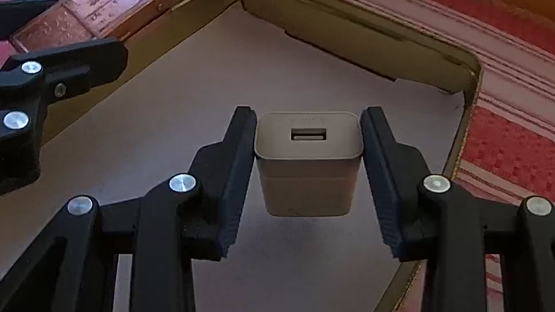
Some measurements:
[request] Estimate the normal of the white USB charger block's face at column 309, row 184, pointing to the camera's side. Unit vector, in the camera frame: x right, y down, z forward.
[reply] [-0.02, 0.78, -0.62]
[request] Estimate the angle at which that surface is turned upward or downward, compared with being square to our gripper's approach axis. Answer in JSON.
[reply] {"direction": "down", "degrees": 15}
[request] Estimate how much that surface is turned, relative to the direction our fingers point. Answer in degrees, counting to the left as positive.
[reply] -2
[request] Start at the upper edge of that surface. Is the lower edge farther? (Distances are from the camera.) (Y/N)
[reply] Y
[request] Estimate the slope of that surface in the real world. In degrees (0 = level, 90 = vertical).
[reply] 85 deg.
